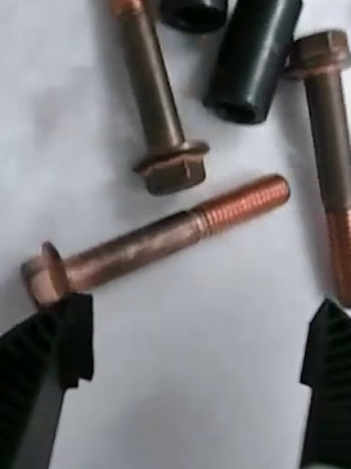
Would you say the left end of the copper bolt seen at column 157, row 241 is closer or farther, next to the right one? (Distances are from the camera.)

closer

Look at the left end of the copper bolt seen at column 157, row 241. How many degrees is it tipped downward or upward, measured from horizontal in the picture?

22 deg downward

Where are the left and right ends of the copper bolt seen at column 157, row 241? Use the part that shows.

column 28, row 294 and column 288, row 186

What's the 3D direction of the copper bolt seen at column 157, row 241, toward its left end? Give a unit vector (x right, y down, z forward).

x=-0.87, y=0.36, z=-0.32

